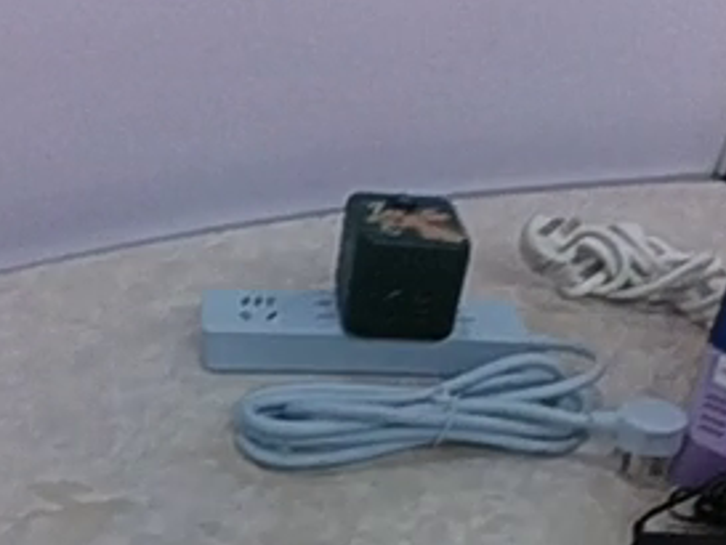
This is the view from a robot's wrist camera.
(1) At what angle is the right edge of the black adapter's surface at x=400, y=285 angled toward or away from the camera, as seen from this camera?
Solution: 6 degrees away from the camera.
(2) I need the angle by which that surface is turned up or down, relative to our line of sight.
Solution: 31 degrees down.
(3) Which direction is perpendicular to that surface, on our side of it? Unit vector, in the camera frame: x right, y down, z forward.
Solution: [0.06, 0.50, -0.86]
